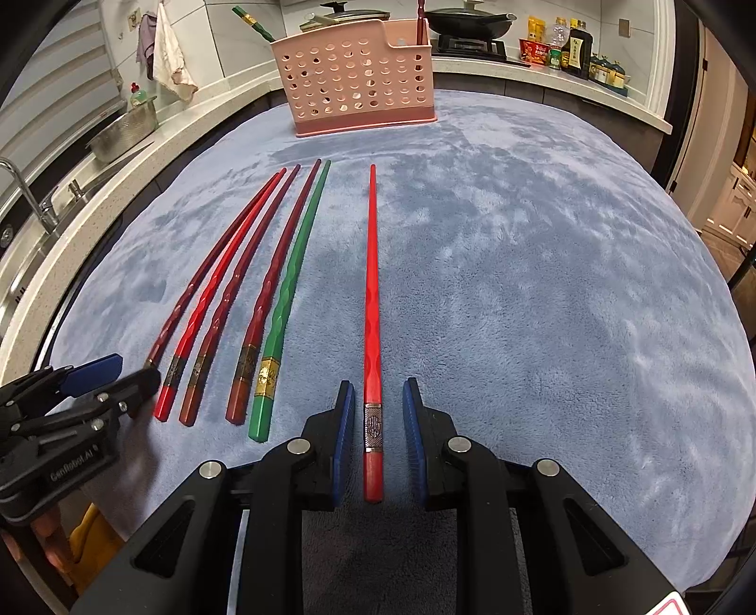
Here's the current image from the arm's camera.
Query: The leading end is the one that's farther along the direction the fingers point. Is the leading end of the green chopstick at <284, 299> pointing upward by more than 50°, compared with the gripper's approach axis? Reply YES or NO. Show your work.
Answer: Ends: upper <328, 161>; lower <257, 442>
Axis, lower to upper (right, down, forward): (0.02, -0.81, 0.59)
Fingers: (0.00, -0.22, 0.98)
Result: NO
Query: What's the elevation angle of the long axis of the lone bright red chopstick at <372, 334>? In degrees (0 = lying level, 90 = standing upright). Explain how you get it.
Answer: Ends: upper <373, 164>; lower <373, 503>
Axis, lower to upper (right, down, forward): (-0.01, -0.80, 0.60)
Up: (-0.13, -0.58, -0.80)
Result: 1°
